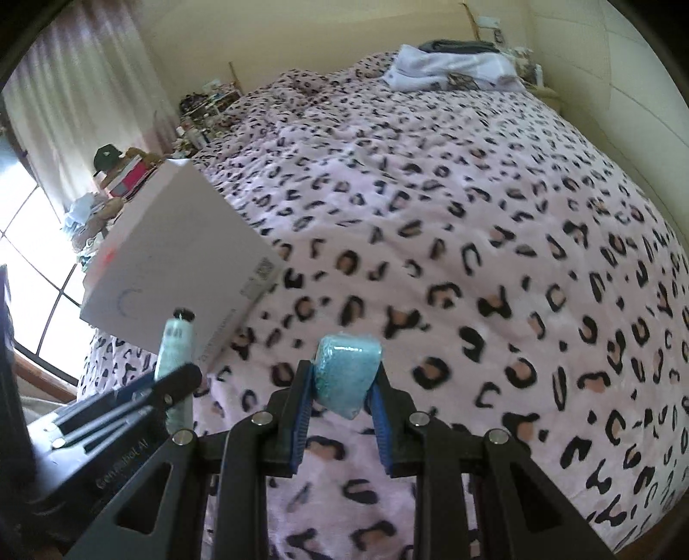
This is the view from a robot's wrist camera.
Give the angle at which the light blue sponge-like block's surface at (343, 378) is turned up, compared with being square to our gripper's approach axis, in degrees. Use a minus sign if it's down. -4
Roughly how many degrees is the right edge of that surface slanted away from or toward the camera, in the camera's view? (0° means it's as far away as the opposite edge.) Toward the camera by 8°.
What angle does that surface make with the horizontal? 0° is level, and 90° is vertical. 51°.
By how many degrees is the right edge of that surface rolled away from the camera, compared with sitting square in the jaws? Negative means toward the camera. -7
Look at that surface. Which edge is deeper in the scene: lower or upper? The lower edge.
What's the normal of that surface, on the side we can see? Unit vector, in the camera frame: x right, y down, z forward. [-0.10, 0.25, -0.96]
